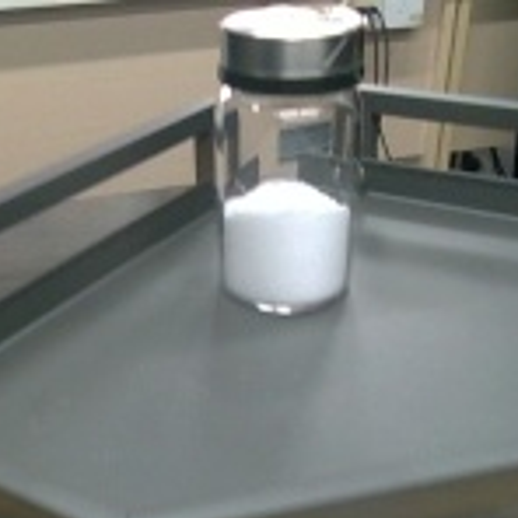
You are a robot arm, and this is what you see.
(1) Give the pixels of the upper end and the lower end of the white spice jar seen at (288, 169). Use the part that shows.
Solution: (291, 8) and (286, 313)
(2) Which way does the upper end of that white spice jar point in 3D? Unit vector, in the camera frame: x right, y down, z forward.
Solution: x=-0.01, y=-0.93, z=-0.38
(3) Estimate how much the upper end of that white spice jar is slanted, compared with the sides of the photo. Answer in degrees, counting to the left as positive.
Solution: -1
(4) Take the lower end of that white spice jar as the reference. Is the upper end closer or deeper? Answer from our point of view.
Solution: Closer.
